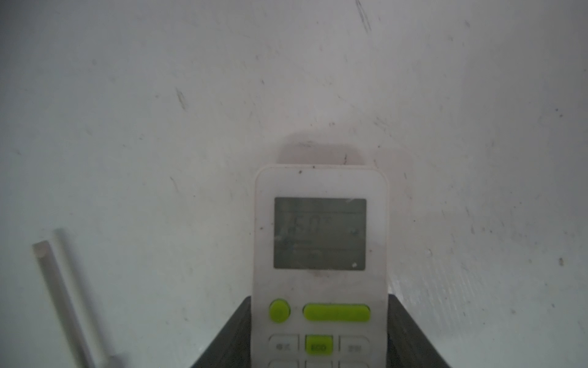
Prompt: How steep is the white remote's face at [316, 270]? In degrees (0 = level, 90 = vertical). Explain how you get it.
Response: Normal (right, down, forward): (-0.10, -0.11, -0.99)
Up: (-0.10, -0.05, -0.99)
Result: 4°.

